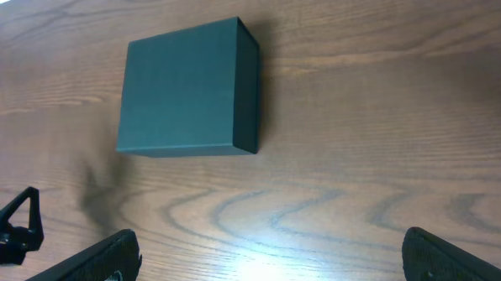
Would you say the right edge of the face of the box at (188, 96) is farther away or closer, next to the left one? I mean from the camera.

Closer.

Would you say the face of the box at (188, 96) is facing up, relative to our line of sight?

Yep.

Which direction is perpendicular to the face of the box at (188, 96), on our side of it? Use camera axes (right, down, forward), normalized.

[-0.40, -0.19, -0.90]

